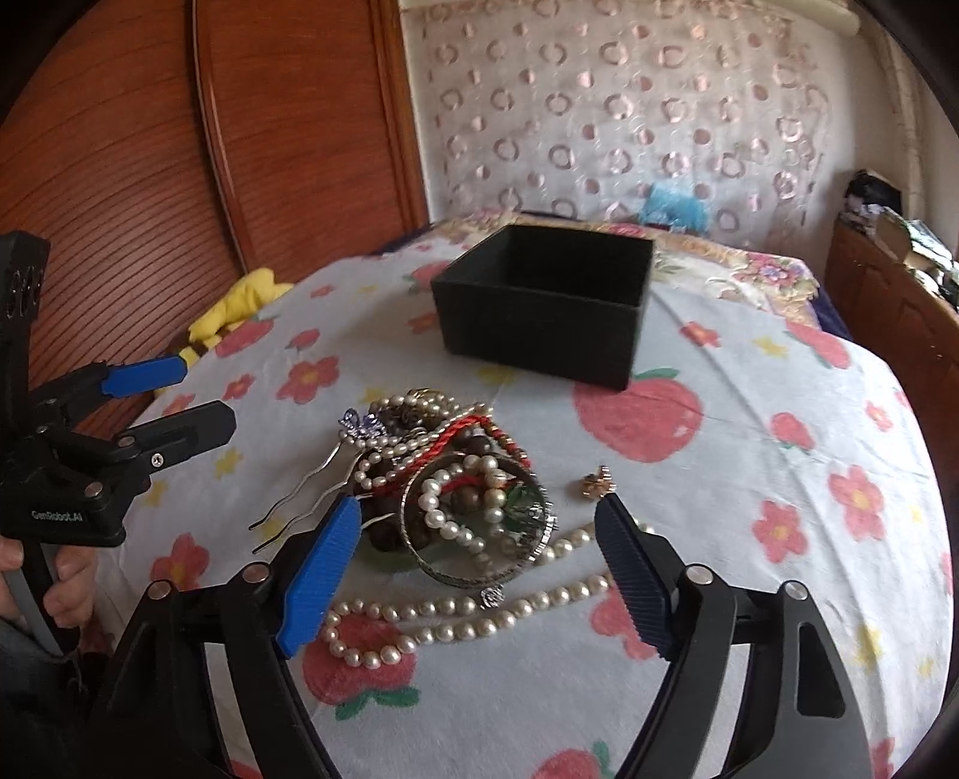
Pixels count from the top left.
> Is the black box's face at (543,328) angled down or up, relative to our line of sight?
down
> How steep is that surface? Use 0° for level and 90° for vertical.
90 deg
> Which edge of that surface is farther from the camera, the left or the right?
left
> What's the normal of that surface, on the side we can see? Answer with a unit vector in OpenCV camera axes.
[-0.45, 0.63, -0.64]
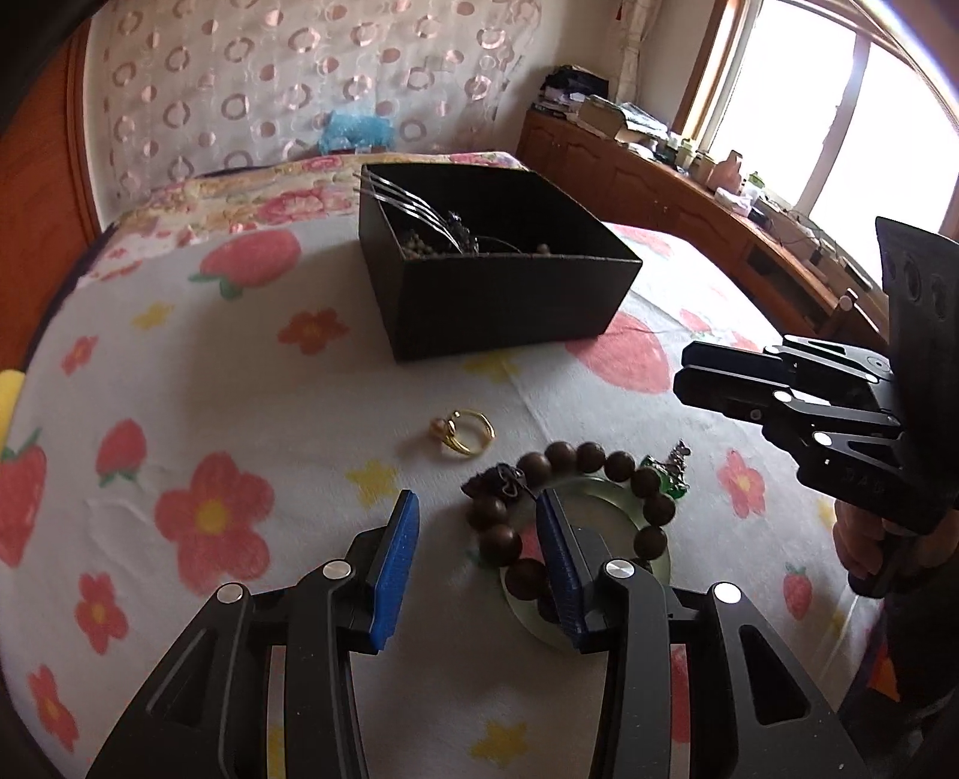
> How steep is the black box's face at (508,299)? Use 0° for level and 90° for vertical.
89 deg
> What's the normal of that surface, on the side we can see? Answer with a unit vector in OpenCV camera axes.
[0.36, 0.77, -0.52]
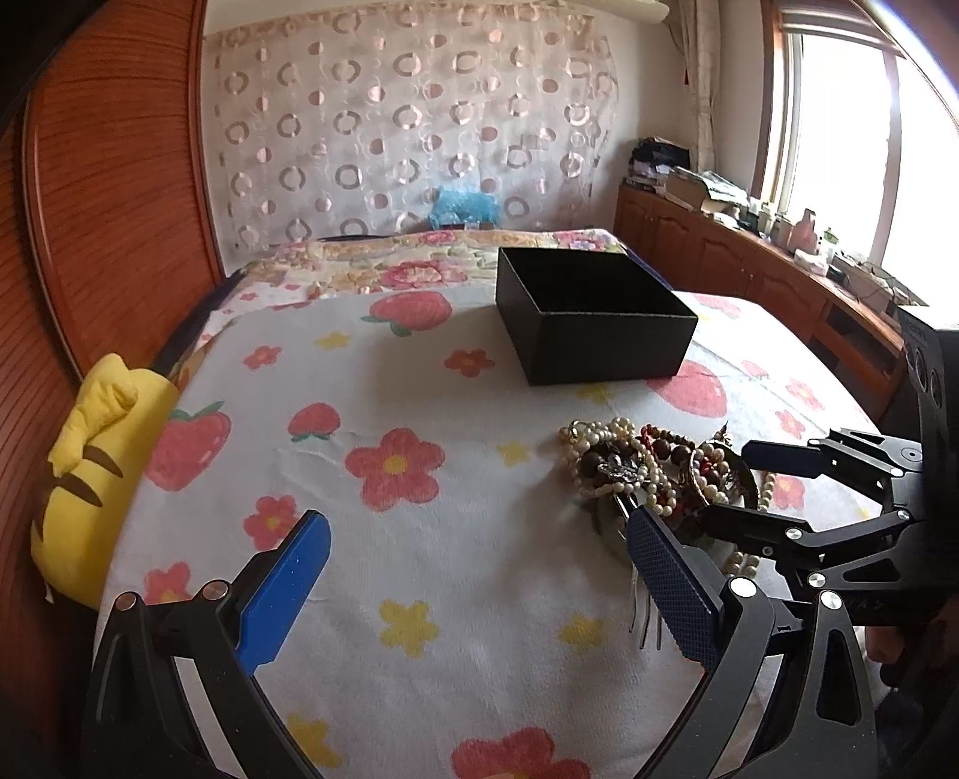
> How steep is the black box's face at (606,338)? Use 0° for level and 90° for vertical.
89 deg
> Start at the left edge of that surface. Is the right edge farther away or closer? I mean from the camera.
farther away
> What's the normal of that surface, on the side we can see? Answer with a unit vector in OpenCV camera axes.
[0.15, 0.65, -0.75]
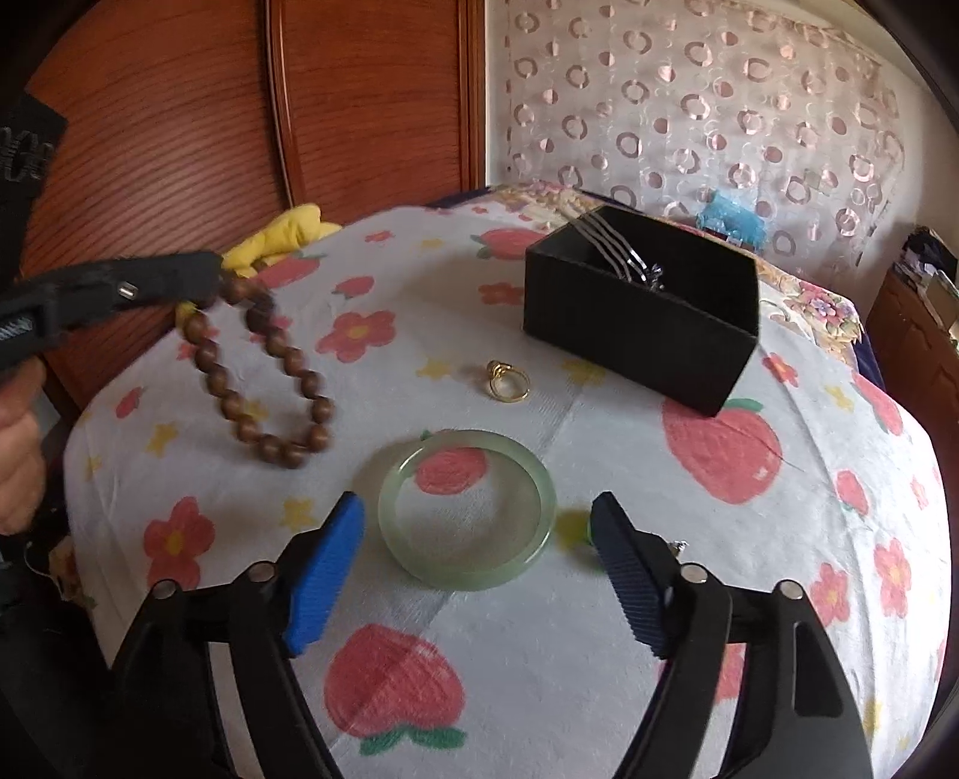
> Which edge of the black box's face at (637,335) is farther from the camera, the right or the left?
left
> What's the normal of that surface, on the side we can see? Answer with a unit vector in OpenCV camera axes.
[-0.58, 0.59, -0.56]
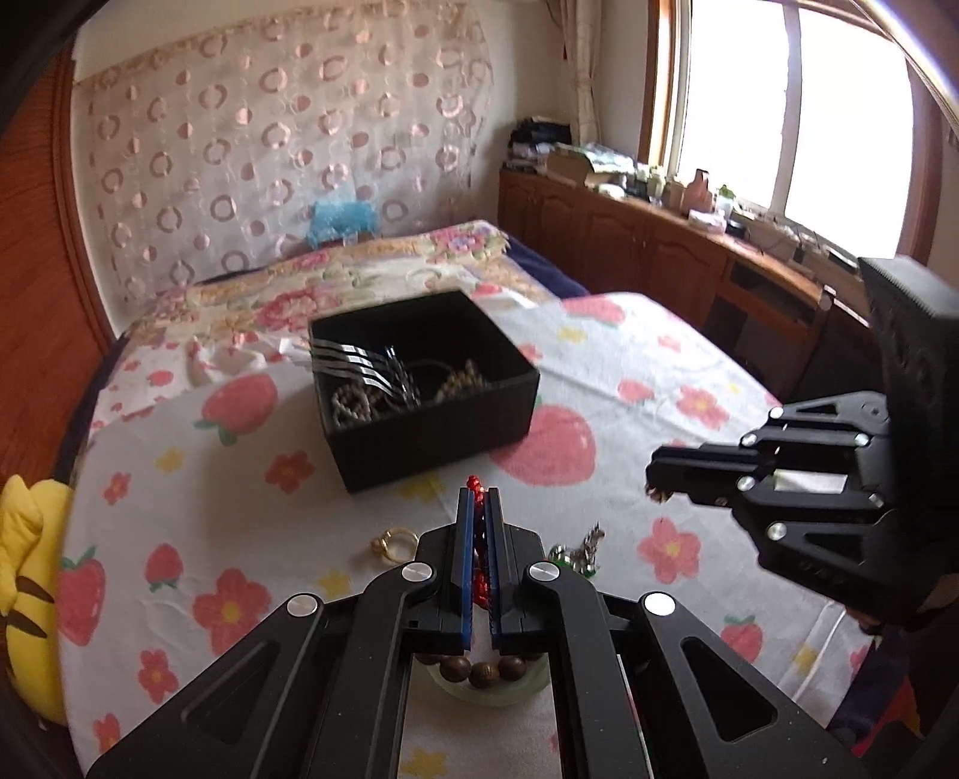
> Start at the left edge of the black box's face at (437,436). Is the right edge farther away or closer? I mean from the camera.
farther away
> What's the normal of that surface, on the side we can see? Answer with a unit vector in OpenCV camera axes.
[0.43, 0.61, -0.67]
